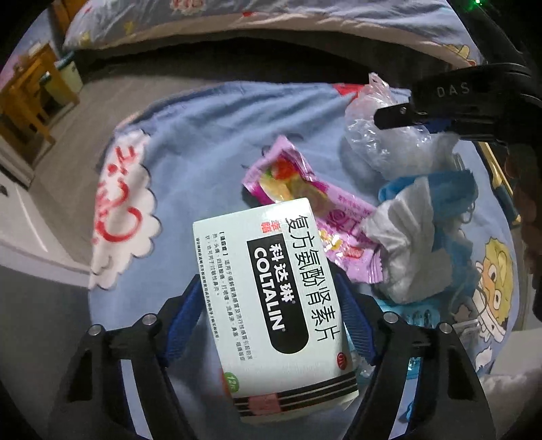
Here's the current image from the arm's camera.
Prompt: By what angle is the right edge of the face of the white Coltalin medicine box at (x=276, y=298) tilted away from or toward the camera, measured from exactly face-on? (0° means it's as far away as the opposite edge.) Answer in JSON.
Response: {"direction": "away", "degrees": 3}

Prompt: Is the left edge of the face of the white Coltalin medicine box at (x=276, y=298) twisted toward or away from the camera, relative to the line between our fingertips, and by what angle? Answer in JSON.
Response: {"direction": "toward", "degrees": 1}

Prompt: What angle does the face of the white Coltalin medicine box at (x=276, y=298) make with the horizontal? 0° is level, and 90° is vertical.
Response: 5 degrees

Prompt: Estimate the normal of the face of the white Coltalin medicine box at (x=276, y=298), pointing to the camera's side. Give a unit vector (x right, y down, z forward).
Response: x=0.03, y=-0.42, z=-0.91

